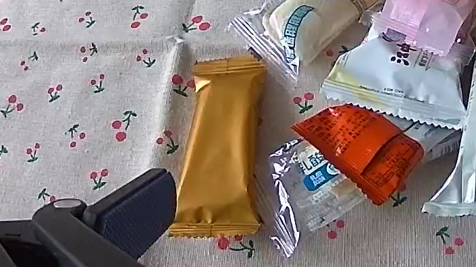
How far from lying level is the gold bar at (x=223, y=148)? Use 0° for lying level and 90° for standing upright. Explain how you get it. Ends: upper (x=235, y=52); lower (x=213, y=244)
Axis, lower to upper (right, down, forward): [0.10, -0.85, 0.51]
Up: [-0.18, -0.44, -0.88]
Result: 5°
